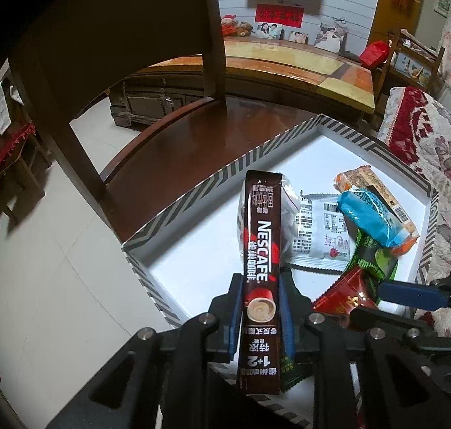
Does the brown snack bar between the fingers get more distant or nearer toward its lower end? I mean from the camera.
Nearer

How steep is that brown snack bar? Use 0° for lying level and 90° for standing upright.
8°

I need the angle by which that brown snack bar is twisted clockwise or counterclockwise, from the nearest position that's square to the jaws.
2° clockwise

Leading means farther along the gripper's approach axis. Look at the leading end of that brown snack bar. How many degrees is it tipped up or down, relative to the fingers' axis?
50° up

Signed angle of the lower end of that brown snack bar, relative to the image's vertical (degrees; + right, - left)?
-2

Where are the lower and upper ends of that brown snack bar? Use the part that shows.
(257,393) and (264,170)

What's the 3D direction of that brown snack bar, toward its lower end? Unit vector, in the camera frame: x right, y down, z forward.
[-0.10, 0.88, -0.46]

